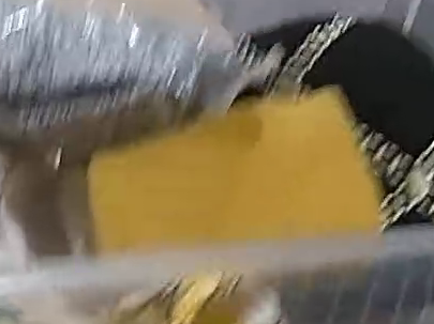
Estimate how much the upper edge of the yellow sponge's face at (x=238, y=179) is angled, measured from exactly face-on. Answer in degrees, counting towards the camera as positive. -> -27
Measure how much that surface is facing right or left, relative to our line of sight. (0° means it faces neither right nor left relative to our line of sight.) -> 16 deg right.
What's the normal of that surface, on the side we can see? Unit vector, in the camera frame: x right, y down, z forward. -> (0.21, -0.46, -0.86)
